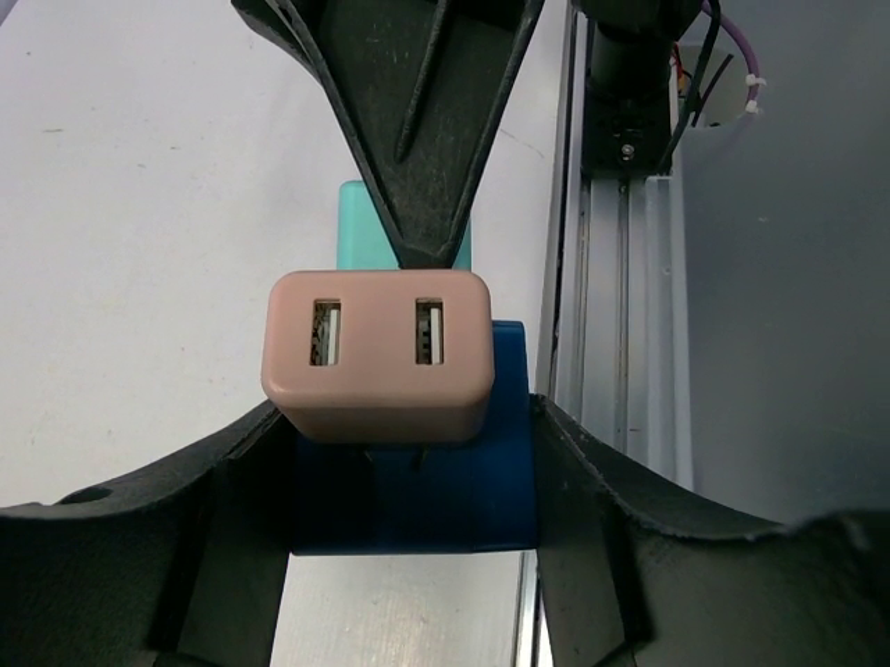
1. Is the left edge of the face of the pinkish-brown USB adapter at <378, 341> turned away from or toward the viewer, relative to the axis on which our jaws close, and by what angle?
2° toward
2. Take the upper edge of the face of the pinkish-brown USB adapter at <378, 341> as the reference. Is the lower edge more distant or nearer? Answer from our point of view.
nearer
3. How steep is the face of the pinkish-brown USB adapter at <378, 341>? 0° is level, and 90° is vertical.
13°
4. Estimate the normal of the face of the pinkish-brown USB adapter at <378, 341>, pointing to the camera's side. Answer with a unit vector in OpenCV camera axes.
[0.03, -0.29, -0.95]
